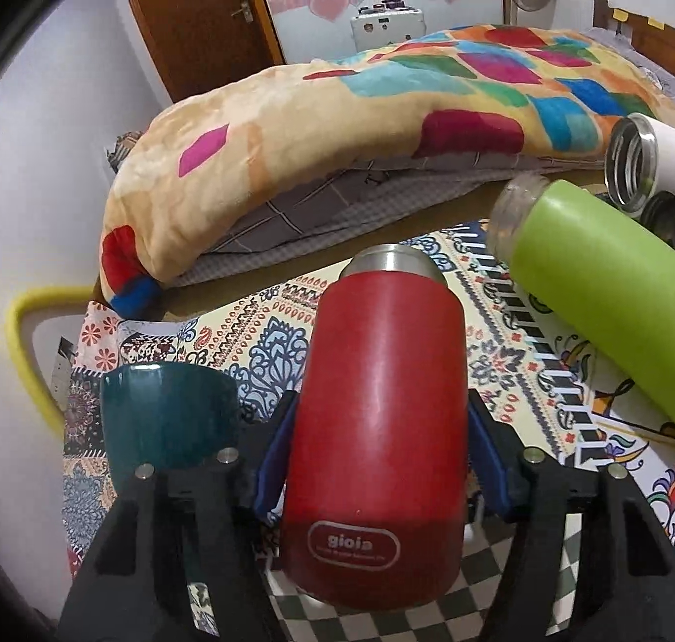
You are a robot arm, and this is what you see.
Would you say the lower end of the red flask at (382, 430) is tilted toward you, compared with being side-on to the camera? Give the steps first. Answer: Ends: lower (366, 610); upper (396, 245)
Axis, upper to lower (right, down, forward): [-0.15, 0.85, -0.50]
Result: yes
